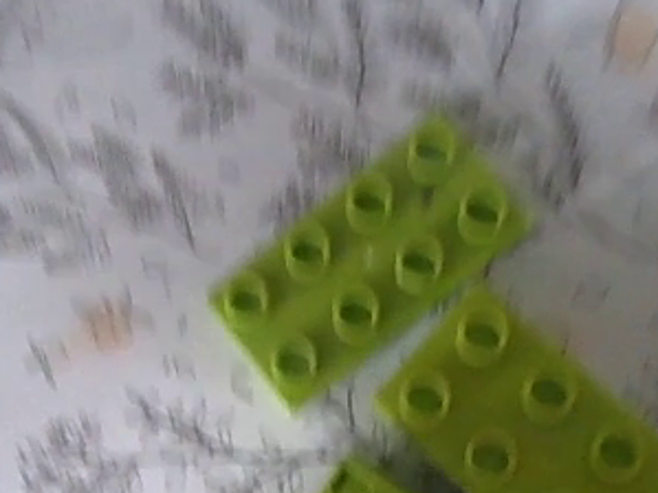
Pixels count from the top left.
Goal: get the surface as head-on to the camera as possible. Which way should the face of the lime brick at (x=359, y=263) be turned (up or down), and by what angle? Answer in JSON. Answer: {"turn": "down", "degrees": 10}
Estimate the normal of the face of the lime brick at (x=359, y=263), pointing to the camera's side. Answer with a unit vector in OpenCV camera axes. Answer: [-0.13, -0.19, -0.97]
